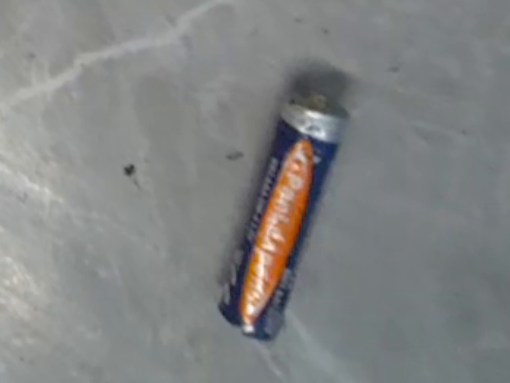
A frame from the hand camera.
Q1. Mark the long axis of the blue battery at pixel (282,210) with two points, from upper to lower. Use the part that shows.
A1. (322,92) and (242,332)

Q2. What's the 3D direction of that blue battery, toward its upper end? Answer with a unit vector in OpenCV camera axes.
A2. [0.36, -0.87, -0.34]

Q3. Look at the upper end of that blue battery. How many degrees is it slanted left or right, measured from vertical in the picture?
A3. Right by 18°.

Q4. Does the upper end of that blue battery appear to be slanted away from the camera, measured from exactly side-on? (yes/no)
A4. No.

